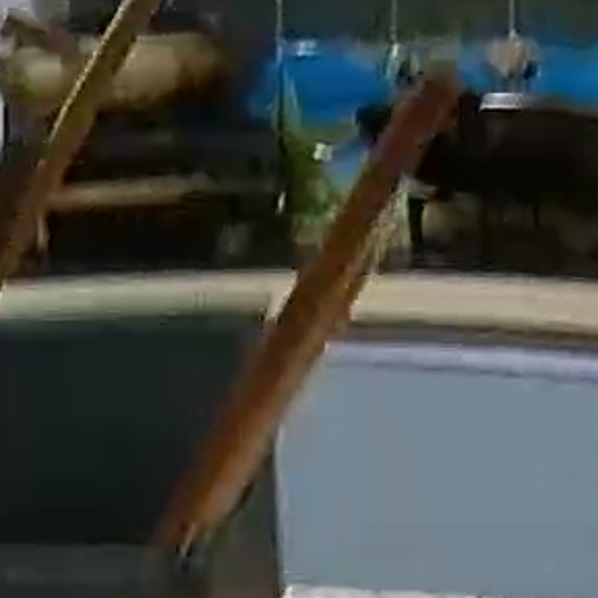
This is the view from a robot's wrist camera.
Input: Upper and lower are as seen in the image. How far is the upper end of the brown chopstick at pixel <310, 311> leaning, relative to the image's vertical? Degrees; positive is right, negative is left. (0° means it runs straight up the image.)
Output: 29
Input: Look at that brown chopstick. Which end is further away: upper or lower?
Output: Lower.
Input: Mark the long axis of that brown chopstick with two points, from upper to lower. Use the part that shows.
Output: <449, 70> and <177, 560>
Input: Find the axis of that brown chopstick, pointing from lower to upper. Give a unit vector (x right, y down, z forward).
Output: (0.38, -0.74, -0.55)
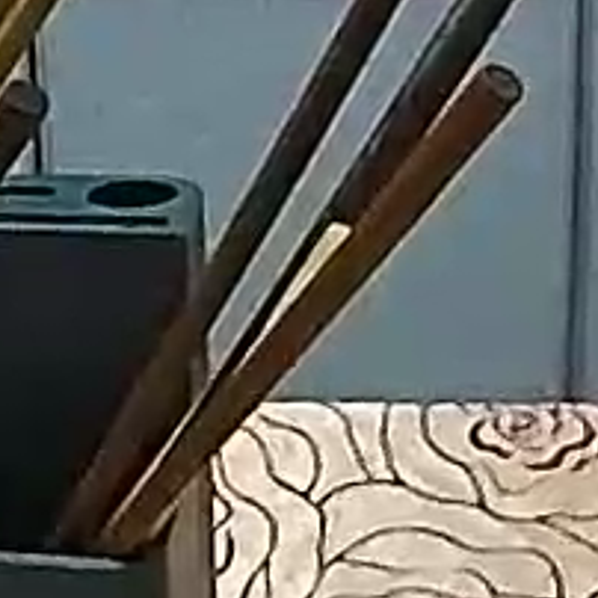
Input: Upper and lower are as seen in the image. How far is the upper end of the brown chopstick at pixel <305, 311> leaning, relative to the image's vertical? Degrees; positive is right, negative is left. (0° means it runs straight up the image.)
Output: 40
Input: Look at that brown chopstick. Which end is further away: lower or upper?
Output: Lower.
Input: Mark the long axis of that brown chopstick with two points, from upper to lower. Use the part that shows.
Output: <505, 68> and <102, 552>
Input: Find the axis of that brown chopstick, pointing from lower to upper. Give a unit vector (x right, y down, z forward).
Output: (0.49, -0.60, -0.63)
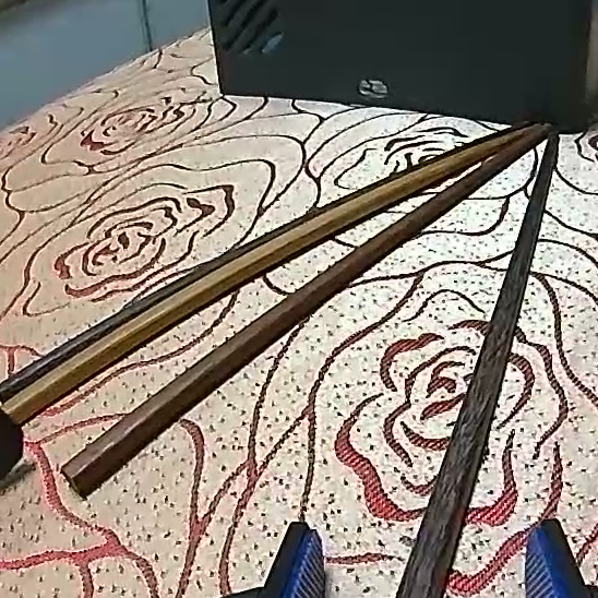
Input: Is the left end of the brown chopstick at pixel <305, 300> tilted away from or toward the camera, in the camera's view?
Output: Toward.
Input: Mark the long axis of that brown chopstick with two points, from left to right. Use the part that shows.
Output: <71, 485> and <551, 130>
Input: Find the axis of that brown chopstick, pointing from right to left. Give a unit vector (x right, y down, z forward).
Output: (-0.67, 0.49, -0.56)
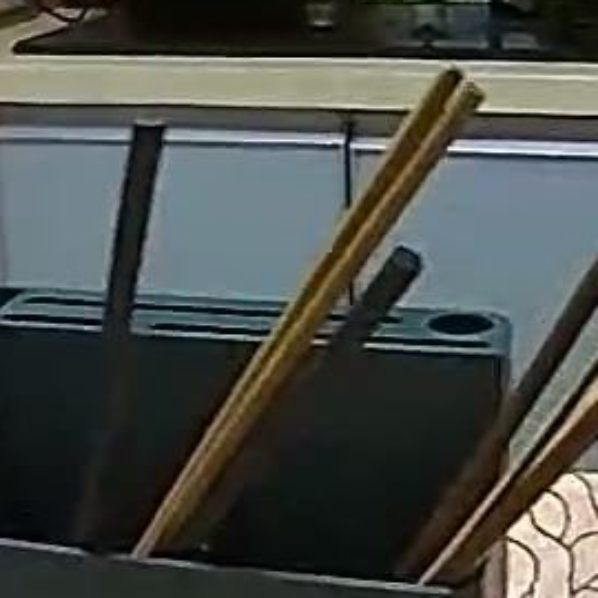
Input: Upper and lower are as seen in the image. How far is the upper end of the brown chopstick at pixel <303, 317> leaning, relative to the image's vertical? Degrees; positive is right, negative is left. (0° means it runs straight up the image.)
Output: 34
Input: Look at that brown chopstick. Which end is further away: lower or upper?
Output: Lower.
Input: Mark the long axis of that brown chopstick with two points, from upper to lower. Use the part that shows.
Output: <466, 76> and <141, 558>
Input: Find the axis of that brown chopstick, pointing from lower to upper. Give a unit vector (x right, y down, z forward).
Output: (0.52, -0.78, -0.34)
